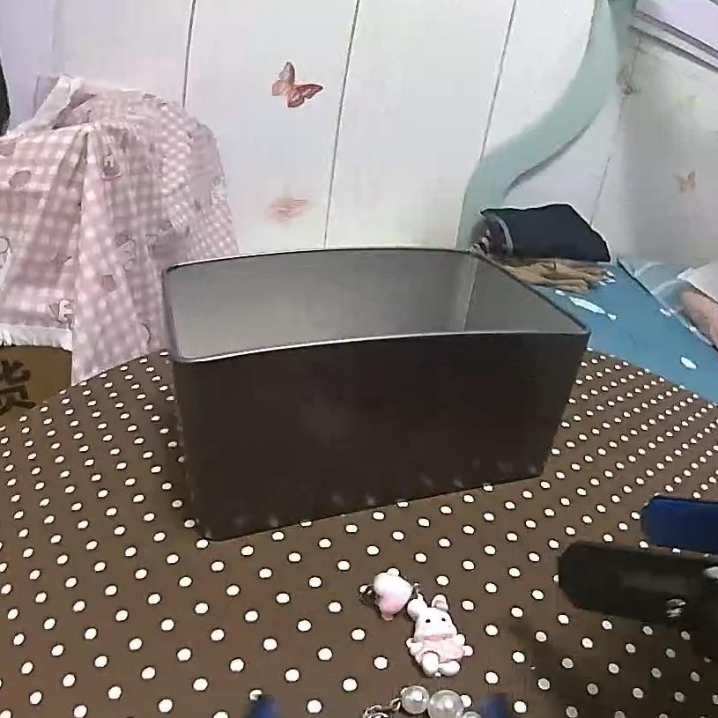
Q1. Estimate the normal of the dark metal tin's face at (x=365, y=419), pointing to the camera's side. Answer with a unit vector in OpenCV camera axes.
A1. (0.34, 0.47, -0.82)

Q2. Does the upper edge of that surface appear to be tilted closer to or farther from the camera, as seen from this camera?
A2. Closer

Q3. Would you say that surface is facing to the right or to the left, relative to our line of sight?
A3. Right

